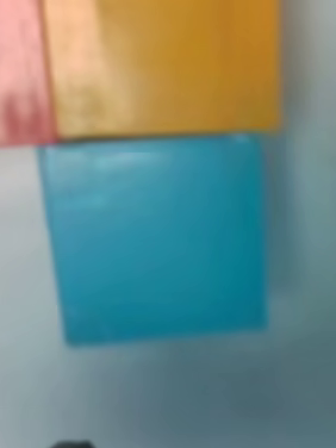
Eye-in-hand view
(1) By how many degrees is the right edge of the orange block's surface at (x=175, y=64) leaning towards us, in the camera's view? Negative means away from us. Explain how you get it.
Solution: Normal (right, down, forward): x=0.01, y=0.13, z=-0.99
Result: -1
